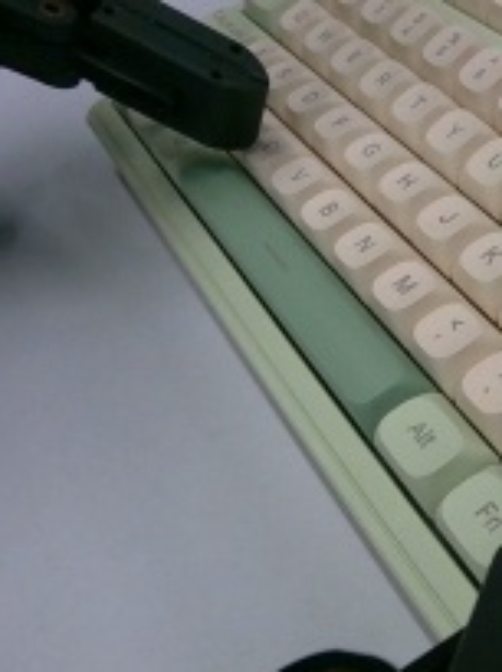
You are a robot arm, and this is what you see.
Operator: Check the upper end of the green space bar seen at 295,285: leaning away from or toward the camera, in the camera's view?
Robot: Away from the camera.
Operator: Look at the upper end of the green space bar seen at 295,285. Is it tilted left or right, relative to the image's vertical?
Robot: Left.
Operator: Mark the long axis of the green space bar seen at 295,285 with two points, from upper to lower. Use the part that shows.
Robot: 176,136 and 399,414
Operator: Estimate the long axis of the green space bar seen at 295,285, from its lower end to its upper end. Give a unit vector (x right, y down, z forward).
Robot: x=-0.35, y=-0.55, z=0.76
